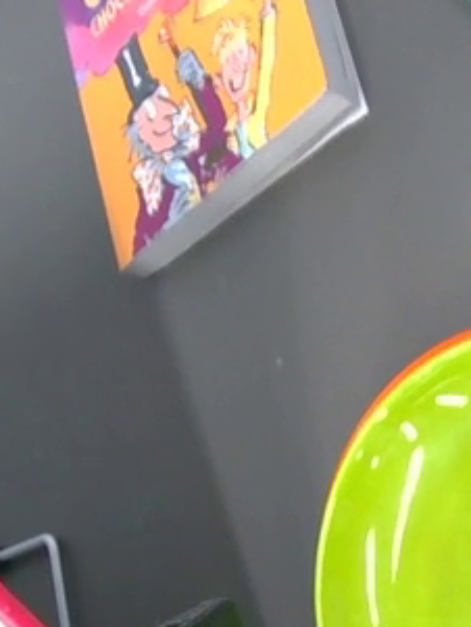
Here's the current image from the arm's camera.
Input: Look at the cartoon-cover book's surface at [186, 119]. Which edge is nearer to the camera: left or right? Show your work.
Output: Normal (right, down, forward): [-0.76, -0.15, -0.63]
Result: Right
